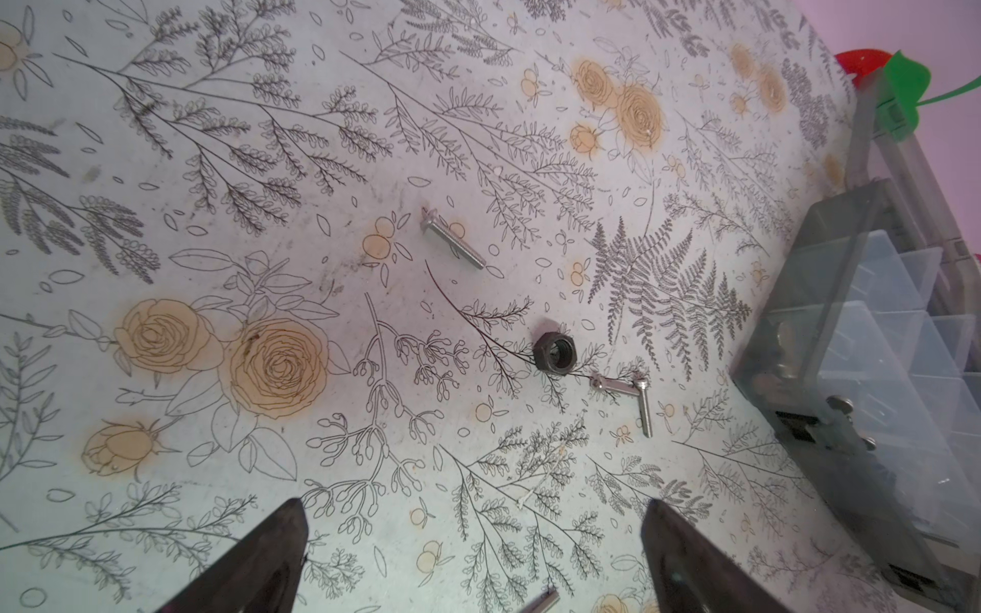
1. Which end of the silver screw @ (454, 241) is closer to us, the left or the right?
Left.
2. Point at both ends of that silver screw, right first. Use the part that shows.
(484, 267) and (423, 214)
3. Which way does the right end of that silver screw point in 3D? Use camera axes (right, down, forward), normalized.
[0.74, 0.58, 0.34]
